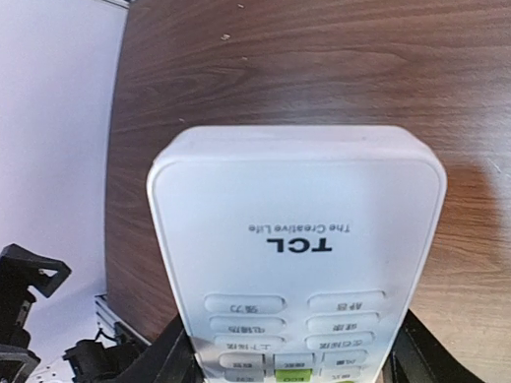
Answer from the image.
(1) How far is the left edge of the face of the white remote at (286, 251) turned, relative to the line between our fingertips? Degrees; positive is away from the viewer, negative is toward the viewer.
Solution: -2
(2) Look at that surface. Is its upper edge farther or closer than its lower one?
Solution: Closer.
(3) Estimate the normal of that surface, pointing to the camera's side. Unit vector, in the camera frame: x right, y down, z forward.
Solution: x=-0.06, y=0.49, z=-0.87
